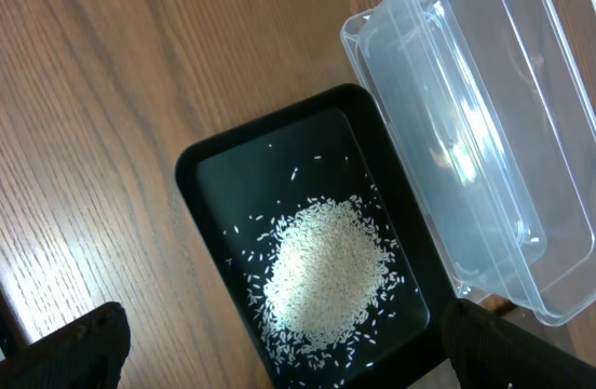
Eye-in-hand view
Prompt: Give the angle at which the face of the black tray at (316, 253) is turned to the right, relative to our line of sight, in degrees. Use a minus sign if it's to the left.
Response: 21

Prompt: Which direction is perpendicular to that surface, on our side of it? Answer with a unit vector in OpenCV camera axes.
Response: [0.31, -0.03, -0.95]

